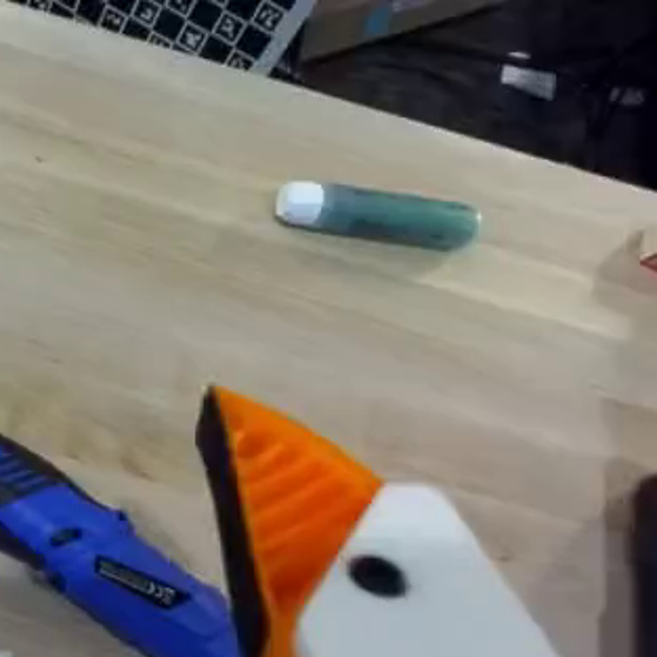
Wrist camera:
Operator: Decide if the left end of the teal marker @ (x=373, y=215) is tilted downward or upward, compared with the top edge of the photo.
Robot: up
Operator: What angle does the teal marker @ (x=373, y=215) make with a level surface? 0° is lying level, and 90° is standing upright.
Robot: 0 degrees
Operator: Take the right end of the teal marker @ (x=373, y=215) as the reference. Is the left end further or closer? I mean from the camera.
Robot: closer
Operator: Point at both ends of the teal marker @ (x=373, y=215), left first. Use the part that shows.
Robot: (x=278, y=200) and (x=478, y=232)
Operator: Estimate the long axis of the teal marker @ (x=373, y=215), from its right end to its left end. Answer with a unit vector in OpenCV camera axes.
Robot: (-0.88, -0.15, -0.45)
